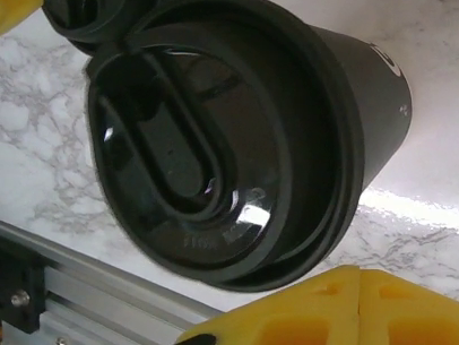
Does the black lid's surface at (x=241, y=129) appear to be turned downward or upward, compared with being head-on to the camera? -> Downward.
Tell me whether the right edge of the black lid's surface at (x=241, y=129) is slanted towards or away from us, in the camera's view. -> Towards us.
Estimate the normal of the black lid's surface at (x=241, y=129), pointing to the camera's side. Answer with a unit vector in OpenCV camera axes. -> [-0.52, 0.30, -0.80]
